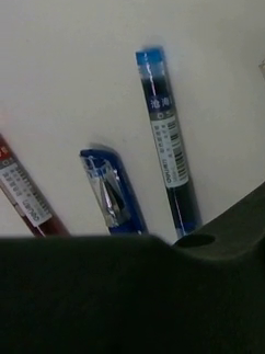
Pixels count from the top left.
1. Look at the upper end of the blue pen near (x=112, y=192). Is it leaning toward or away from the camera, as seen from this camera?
toward the camera
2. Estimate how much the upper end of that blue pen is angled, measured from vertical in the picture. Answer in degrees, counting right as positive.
-20
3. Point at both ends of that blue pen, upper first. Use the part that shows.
(x=95, y=145) and (x=130, y=238)
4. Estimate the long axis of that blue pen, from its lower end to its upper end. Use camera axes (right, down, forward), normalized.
(-0.32, -0.91, -0.24)
